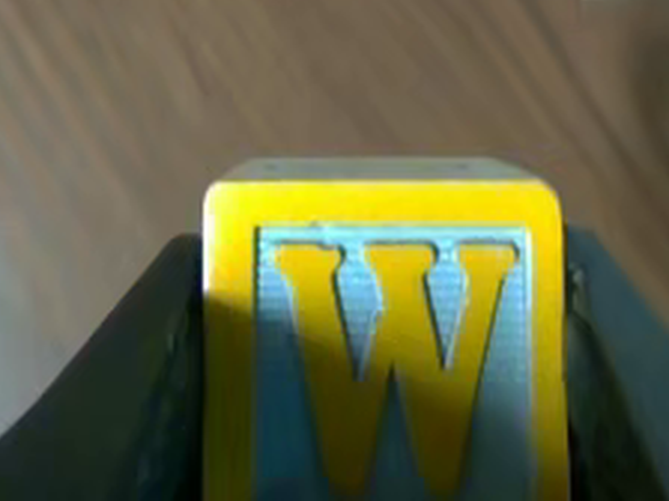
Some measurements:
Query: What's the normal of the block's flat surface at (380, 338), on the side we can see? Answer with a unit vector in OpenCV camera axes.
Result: x=-0.02, y=0.18, z=-0.98
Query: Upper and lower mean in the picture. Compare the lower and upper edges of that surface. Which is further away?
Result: The lower edge.
